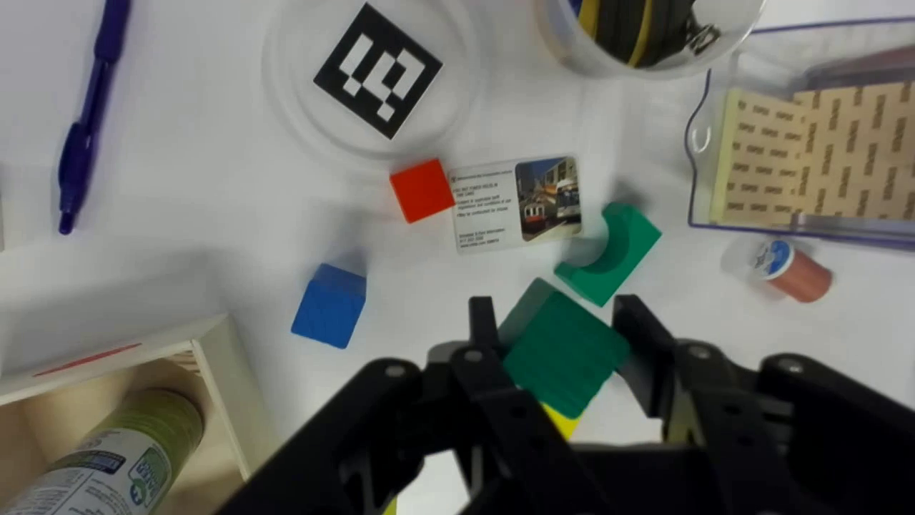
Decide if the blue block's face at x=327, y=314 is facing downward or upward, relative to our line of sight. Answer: downward
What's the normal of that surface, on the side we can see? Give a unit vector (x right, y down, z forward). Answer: x=0.15, y=0.09, z=-0.98
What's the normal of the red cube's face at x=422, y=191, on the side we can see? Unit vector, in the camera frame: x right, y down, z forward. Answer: x=0.11, y=0.16, z=-0.98
